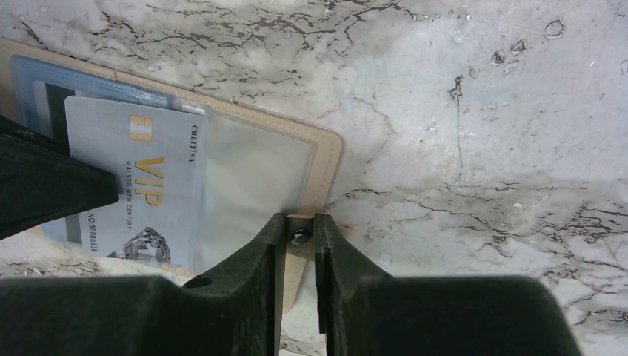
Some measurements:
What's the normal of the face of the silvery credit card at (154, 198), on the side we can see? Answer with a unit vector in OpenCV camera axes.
(0.07, 0.43, -0.90)

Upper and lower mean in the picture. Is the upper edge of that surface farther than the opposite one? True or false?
False.

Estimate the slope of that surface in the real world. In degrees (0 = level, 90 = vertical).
13°.

